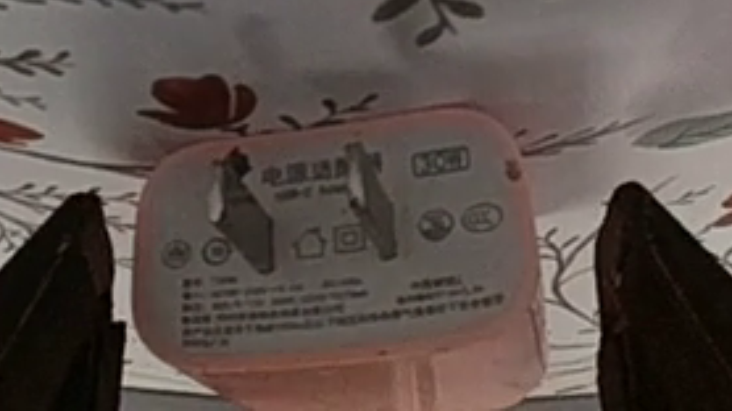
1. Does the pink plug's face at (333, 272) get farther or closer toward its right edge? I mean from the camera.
Closer.
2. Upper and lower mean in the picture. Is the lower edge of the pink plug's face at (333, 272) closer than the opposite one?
Yes.
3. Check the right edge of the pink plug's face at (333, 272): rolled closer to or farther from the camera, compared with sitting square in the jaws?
Closer.
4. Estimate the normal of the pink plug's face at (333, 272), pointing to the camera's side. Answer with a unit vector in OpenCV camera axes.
x=-0.18, y=-0.33, z=-0.93
